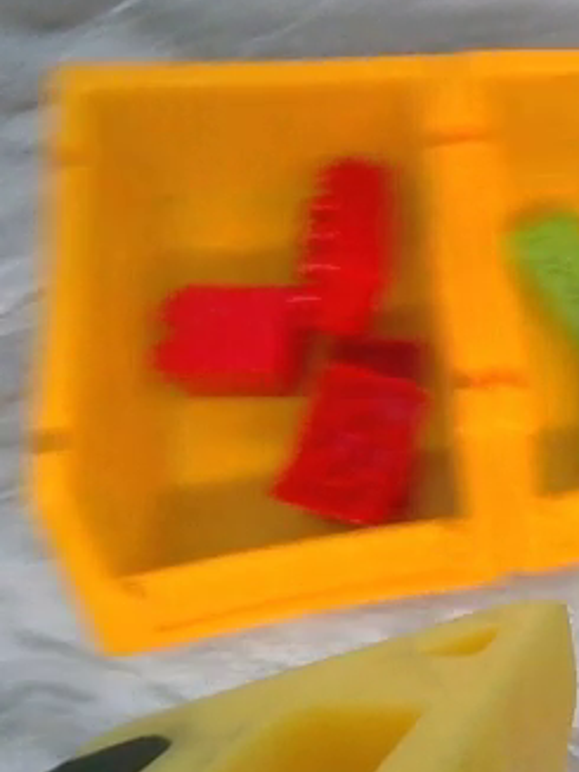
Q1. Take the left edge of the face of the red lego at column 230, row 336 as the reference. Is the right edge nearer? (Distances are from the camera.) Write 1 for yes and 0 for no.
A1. 1

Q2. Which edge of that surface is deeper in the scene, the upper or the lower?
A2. upper

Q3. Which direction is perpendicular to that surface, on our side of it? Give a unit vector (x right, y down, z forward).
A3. (-0.21, -0.25, -0.95)

